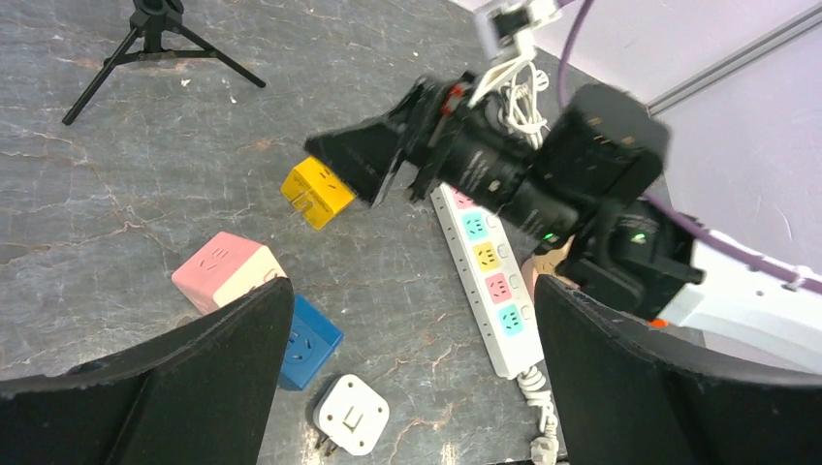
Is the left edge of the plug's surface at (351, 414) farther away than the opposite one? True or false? false
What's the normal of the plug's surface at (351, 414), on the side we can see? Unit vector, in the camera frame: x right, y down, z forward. x=0.53, y=-0.35, z=-0.77
